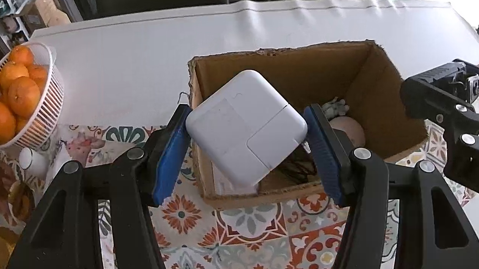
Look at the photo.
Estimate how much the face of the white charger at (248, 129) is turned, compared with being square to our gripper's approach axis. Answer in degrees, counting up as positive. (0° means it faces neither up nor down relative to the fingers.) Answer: 40
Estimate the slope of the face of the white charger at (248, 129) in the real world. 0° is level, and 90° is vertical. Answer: 17°
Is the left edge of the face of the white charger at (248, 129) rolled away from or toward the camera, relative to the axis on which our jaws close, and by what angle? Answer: toward the camera by 1°
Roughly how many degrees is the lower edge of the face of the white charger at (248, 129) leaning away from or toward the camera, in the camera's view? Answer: toward the camera by 5°
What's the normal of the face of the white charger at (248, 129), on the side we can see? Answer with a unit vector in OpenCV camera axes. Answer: (0.00, -0.06, -1.00)
